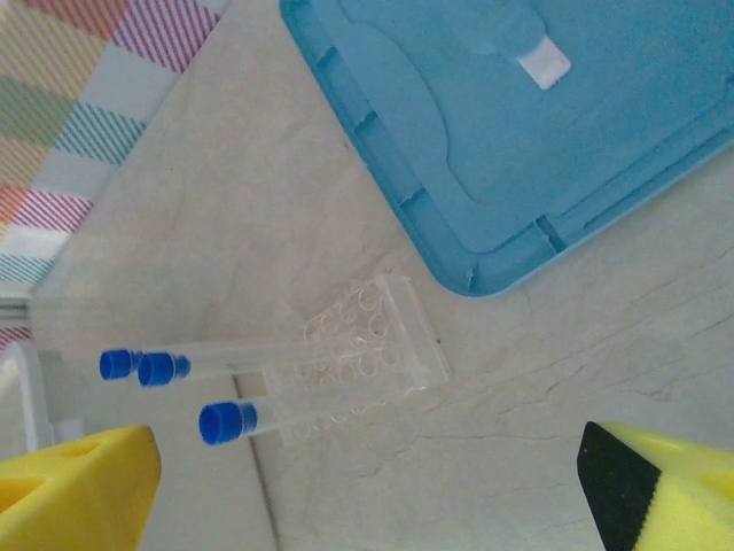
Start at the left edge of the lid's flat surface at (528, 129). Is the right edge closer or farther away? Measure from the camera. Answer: Closer.
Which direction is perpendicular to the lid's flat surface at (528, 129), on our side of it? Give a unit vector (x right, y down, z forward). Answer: (-0.62, -0.04, -0.79)
